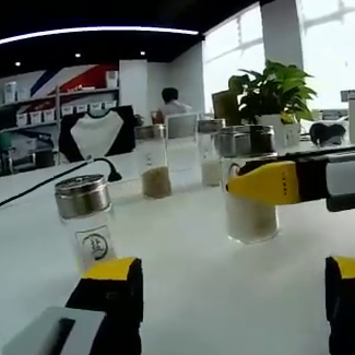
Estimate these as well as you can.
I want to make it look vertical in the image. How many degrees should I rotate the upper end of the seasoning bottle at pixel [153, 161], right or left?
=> turn it 7° right
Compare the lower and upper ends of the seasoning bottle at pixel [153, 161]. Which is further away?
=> lower
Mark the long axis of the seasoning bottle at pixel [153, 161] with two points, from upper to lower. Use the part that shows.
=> [149, 125] and [158, 198]
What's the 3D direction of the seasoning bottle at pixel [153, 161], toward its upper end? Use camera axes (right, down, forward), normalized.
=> (-0.11, -0.97, -0.23)
